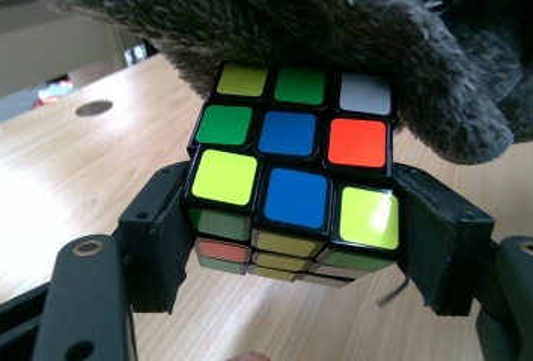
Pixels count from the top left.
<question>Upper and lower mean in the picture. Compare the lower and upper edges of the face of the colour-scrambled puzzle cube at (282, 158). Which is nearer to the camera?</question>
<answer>lower</answer>
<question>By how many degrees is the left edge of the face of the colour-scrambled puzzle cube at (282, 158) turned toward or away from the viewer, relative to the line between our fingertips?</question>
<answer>away by 1 degree</answer>
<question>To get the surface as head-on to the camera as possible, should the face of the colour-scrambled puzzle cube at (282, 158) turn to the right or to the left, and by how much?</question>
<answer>turn it left by 4 degrees</answer>
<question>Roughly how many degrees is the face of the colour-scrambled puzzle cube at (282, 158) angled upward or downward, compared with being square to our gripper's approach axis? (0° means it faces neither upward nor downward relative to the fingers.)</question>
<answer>up by 41 degrees</answer>
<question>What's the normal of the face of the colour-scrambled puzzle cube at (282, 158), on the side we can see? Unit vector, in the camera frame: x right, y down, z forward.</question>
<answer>[0.02, -0.40, -0.91]</answer>
